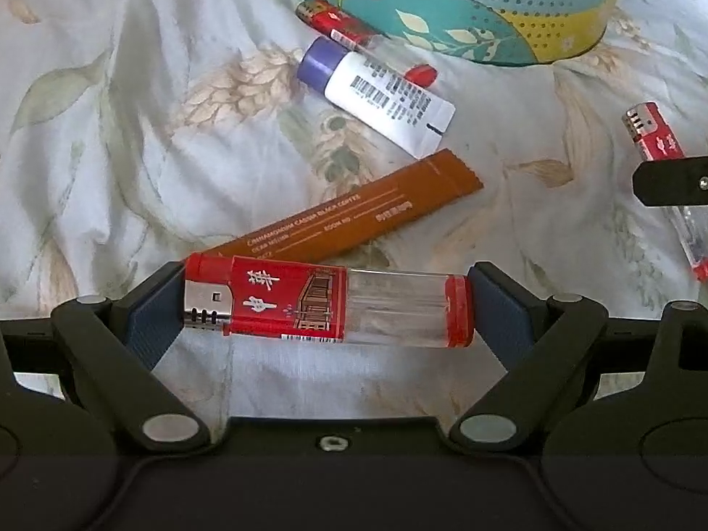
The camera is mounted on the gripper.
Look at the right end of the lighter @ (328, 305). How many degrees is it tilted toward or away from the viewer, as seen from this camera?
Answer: 1 degree away
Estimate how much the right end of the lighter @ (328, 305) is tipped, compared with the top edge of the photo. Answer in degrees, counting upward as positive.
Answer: -5
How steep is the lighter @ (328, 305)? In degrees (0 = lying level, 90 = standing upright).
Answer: 8 degrees
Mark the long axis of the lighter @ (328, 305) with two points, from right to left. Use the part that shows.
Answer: (474, 313) and (182, 289)
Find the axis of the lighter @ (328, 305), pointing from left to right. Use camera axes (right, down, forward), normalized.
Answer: (1.00, 0.08, 0.05)
